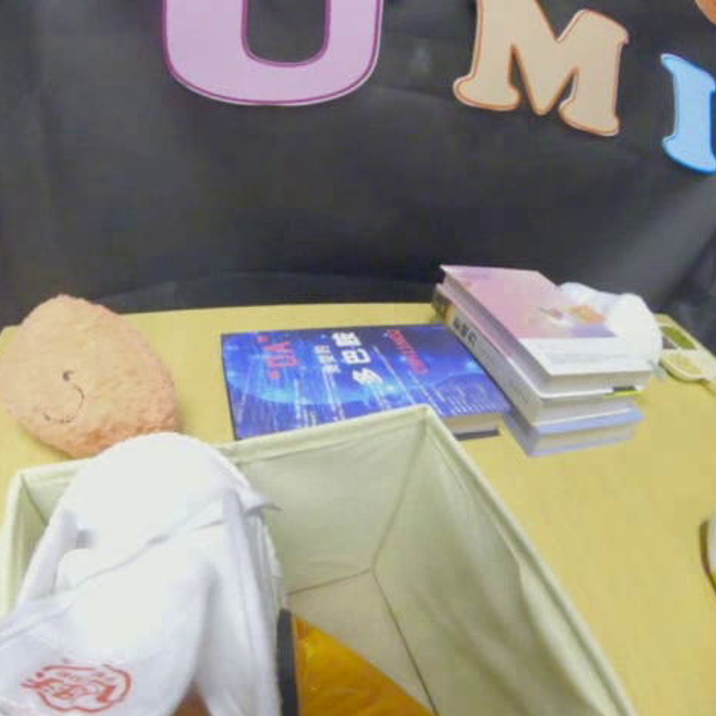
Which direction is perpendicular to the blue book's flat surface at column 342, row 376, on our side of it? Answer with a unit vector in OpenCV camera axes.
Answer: [0.16, -0.81, -0.56]
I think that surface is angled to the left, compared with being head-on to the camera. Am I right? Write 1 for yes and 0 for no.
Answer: 0
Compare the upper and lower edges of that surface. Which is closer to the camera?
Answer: Lower
